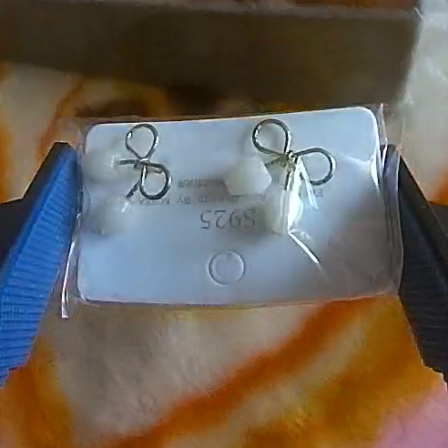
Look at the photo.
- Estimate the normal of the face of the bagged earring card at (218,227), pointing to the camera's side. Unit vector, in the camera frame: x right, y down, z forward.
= (-0.19, -0.10, -0.98)
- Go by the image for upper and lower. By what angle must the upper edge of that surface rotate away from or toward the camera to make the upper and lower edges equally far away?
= Turn it 6° toward the camera
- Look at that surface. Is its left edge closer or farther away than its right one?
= Farther away
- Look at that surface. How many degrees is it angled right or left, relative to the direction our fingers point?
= 15° left
